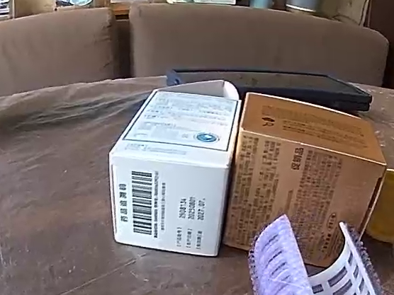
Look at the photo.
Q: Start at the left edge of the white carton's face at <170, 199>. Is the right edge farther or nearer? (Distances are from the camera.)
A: Nearer.
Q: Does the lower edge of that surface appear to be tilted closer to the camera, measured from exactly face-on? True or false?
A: False.
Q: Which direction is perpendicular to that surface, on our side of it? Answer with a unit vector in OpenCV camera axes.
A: x=-0.16, y=0.40, z=-0.90
